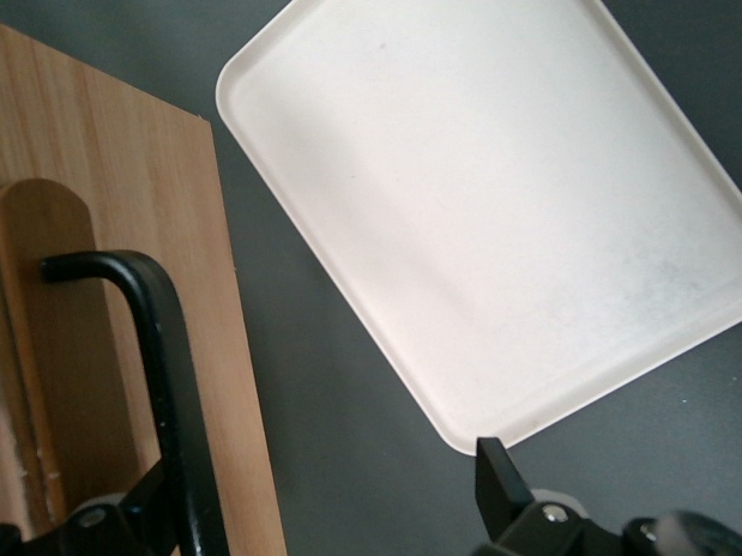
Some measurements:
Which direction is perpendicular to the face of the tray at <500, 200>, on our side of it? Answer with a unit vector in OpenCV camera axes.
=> [-0.22, 0.10, -0.97]
